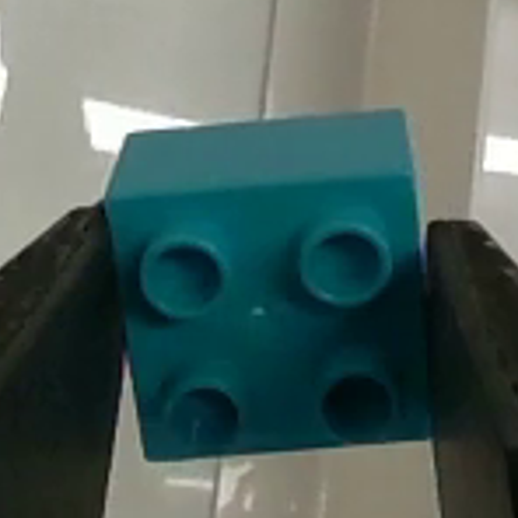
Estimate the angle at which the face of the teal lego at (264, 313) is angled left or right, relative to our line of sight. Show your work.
Normal (right, down, forward): x=-0.08, y=0.39, z=-0.92
Result: 5 degrees left
